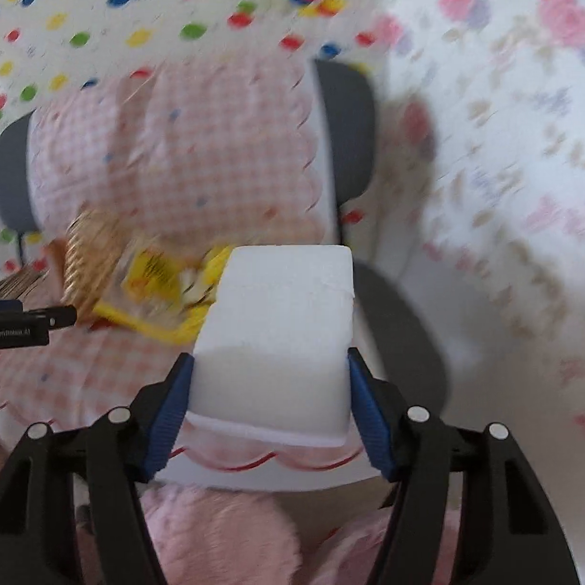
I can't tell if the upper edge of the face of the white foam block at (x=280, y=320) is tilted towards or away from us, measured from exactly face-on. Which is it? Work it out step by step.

Normal (right, down, forward): (-0.04, -0.73, -0.68)
Result: Away.

